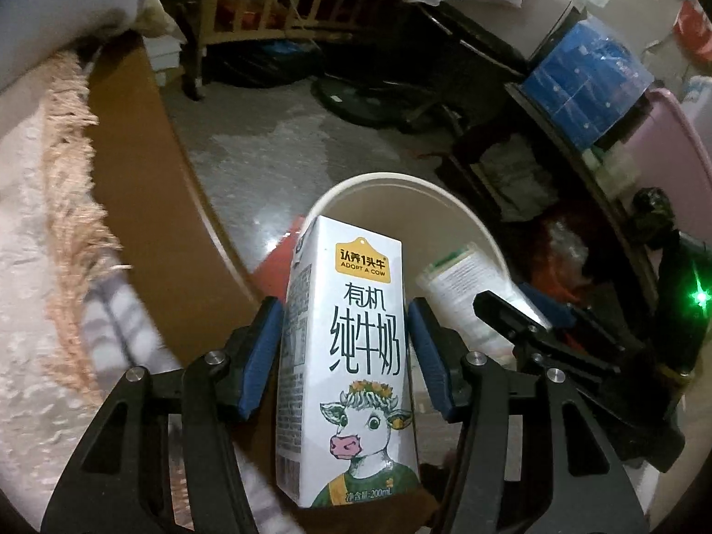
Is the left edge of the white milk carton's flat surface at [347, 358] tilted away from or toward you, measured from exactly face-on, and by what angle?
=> 17 degrees toward me
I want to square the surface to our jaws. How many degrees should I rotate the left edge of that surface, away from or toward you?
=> turn it 16 degrees away from me
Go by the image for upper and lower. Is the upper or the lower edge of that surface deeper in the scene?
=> the upper edge
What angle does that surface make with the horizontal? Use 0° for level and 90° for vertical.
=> 7 degrees
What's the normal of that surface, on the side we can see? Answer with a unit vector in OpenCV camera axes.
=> (0.32, -0.43, -0.85)
